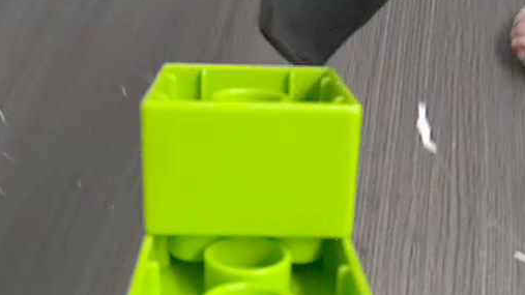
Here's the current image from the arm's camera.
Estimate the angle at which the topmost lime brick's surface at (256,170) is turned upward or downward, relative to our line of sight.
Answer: 16° downward.
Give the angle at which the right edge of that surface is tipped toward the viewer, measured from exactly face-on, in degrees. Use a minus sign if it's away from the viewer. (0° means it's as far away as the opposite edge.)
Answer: -2
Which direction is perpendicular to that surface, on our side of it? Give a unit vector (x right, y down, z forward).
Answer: [0.04, 0.24, -0.97]
